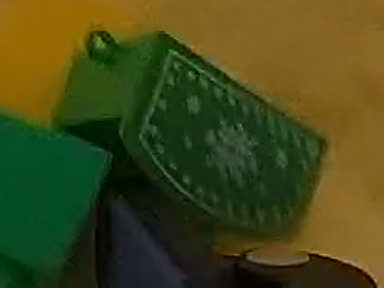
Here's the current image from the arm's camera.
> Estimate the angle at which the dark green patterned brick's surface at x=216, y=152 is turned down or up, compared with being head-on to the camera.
up by 10°
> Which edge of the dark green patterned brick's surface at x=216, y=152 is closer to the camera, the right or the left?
left
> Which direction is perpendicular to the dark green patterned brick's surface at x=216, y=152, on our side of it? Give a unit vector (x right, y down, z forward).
[0.52, -0.15, -0.84]
